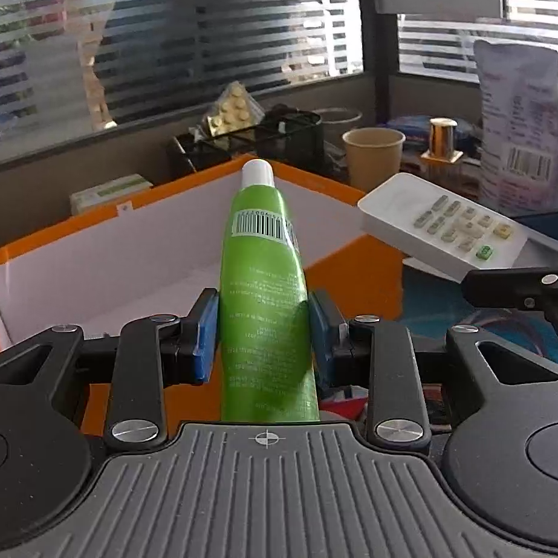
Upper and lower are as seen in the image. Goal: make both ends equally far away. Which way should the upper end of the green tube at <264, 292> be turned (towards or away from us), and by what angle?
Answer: Turn it 43 degrees towards us.
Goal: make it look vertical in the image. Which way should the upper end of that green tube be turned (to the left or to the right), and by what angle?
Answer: Turn it 4 degrees to the right.
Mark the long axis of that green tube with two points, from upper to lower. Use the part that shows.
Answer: <256, 159> and <272, 424>
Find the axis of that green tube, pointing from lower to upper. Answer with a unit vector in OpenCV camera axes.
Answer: (-0.07, -0.76, 0.65)
